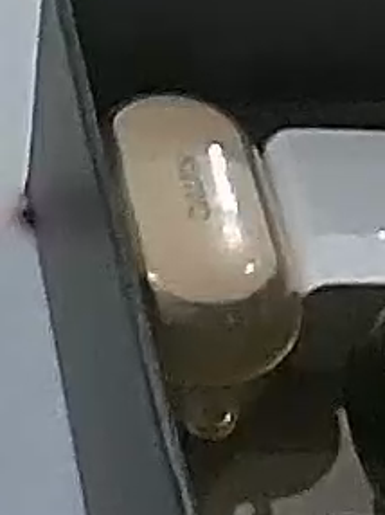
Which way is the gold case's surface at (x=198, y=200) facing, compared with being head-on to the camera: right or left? Right
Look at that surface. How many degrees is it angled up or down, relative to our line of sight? 47 degrees up
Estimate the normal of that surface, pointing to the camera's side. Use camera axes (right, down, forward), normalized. (0.15, -0.69, -0.71)
